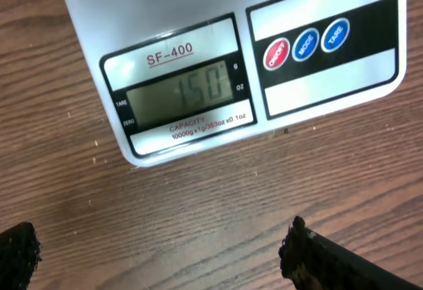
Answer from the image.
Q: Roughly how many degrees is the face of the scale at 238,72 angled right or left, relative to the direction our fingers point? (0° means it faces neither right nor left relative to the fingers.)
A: Right by 1°.
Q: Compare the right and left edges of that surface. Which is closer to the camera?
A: Left.
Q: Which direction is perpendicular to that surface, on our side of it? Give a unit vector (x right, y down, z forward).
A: (0.18, 0.32, -0.93)
